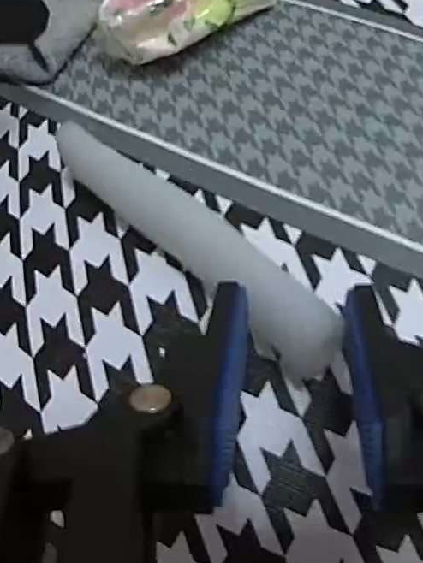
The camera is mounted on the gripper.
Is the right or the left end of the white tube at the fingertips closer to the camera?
Right
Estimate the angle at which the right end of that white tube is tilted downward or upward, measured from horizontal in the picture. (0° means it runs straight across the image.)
37° down
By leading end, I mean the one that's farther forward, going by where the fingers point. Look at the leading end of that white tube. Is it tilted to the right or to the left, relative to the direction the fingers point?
Left
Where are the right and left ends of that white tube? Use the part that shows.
(x=343, y=346) and (x=57, y=131)
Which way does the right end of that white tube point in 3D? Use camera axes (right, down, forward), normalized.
(0.71, 0.55, -0.44)
